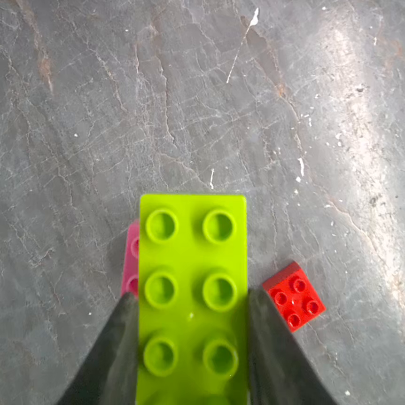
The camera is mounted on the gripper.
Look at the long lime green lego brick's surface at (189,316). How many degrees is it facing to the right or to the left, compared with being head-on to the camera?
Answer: left by 4°
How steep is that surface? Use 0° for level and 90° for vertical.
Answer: 3°
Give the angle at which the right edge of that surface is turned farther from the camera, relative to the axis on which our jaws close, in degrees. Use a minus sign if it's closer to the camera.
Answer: -3
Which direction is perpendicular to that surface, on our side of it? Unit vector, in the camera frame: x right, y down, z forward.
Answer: x=-0.03, y=0.05, z=-1.00
